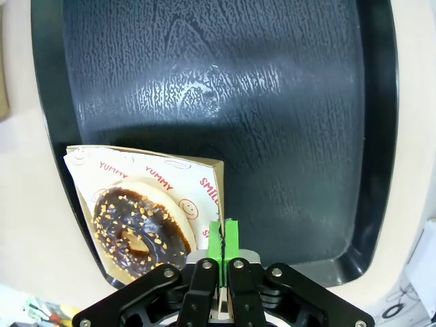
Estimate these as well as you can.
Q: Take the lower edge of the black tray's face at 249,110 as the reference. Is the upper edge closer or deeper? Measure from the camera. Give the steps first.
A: Normal (right, down, forward): [-0.07, 0.36, -0.93]
Result: Closer.
